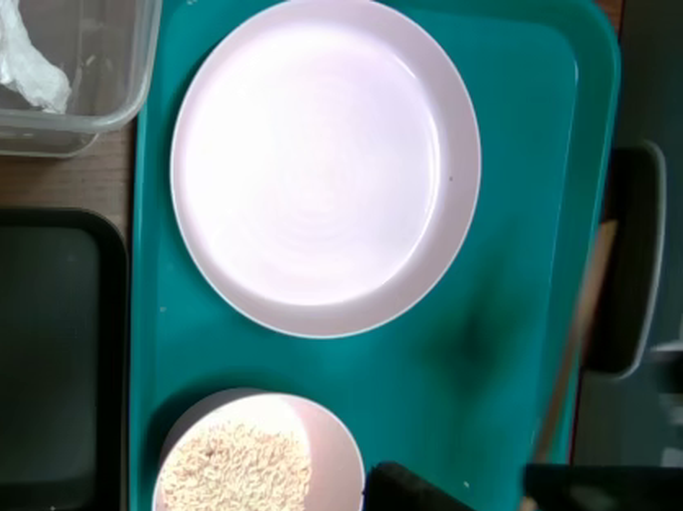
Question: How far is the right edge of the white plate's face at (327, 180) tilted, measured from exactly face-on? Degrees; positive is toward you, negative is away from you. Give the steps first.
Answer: Normal (right, down, forward): (0.50, 0.07, -0.86)
Result: -29

